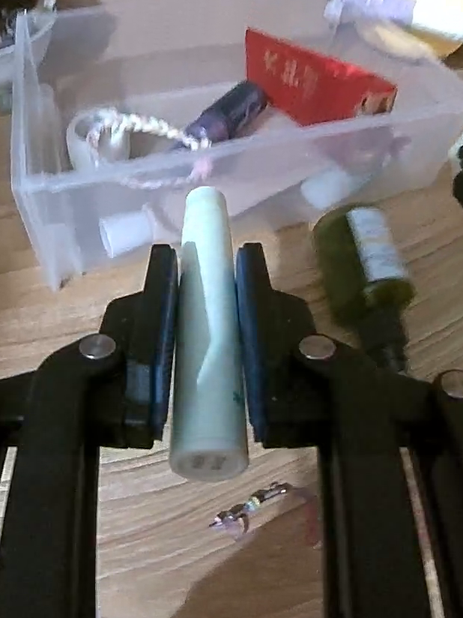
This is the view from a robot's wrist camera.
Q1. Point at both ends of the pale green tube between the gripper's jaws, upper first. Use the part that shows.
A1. (204, 187) and (213, 481)

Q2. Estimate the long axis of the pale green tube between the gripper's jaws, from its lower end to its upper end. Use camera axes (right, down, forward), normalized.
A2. (-0.06, -0.77, 0.64)

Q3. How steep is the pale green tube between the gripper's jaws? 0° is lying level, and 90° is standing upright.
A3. 11°

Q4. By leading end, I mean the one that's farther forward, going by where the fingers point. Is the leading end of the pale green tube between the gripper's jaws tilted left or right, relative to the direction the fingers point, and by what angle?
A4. Left by 1°

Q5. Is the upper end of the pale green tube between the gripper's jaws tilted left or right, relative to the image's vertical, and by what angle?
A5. Left by 2°

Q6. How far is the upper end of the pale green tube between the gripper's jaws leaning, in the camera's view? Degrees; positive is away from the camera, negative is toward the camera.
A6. 41

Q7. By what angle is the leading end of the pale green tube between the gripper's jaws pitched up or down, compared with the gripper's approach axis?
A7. Up by 14°

